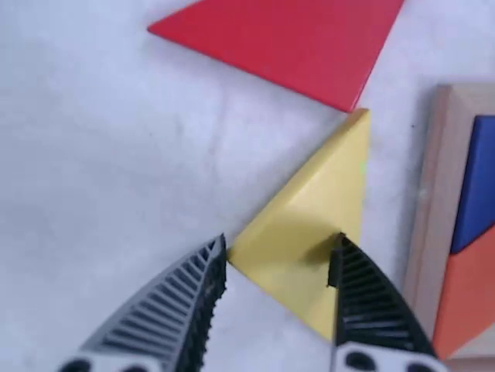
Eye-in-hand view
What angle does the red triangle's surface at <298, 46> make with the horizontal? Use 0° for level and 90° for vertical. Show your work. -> Normal (right, down, forward): (-0.03, 0.23, -0.97)
Up: (-0.01, 0.27, -0.96)
Result: 3°
